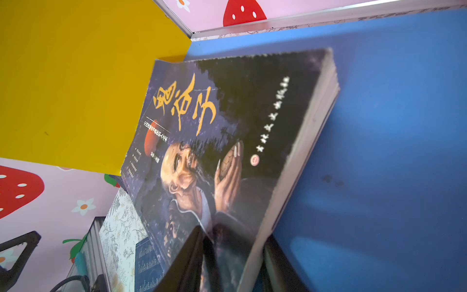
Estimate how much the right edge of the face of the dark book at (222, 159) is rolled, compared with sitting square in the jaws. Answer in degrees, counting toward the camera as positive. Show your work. Normal (right, down, forward): [-0.66, -0.19, -0.73]
Line between the fingertips: [1.00, 0.00, 0.03]
Result: 43
